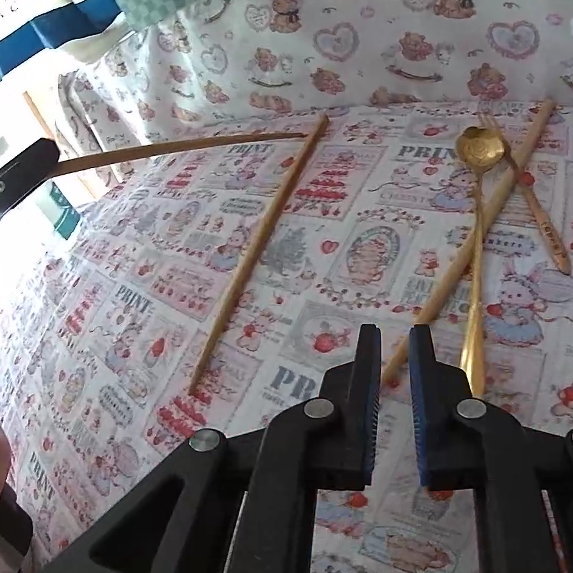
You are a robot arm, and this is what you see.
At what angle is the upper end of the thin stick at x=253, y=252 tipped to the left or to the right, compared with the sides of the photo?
To the right by 26 degrees

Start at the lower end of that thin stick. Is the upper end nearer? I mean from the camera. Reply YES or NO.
NO

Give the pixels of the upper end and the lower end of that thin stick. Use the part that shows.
x=328, y=116 and x=191, y=394

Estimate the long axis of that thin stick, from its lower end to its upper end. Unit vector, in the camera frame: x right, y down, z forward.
x=0.34, y=-0.83, z=0.43

